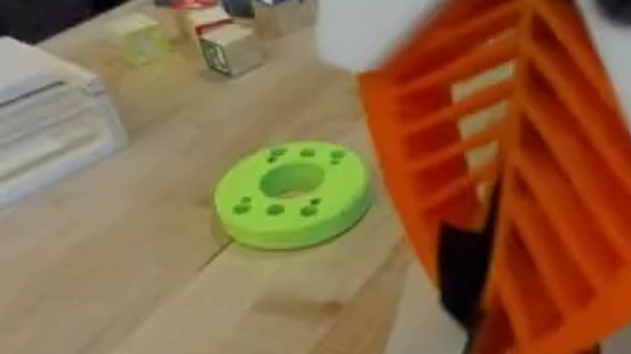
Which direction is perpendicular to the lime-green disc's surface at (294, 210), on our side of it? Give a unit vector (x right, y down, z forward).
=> [-0.18, -0.79, -0.59]
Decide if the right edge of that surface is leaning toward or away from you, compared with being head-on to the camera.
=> Toward me
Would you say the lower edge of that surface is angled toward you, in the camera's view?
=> Yes
